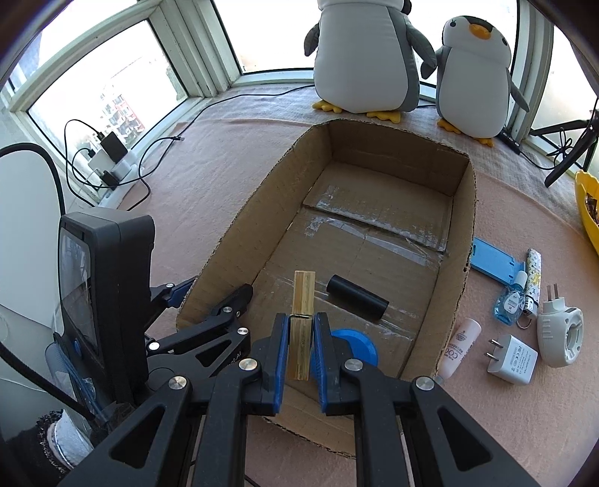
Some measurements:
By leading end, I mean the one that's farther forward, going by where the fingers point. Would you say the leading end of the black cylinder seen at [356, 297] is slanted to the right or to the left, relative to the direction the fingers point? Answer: Left.
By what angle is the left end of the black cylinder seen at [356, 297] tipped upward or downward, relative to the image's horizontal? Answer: Up by 29°.
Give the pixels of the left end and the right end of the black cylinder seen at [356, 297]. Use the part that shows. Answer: [329, 281] and [384, 312]
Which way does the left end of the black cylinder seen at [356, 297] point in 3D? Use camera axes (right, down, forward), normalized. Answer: x=-0.82, y=-0.43, z=0.39
